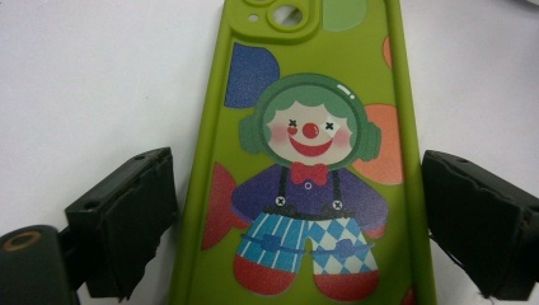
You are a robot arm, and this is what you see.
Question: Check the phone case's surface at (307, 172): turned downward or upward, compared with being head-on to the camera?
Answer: up

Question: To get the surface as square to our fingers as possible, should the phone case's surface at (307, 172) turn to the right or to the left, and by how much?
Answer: turn it 1 deg right

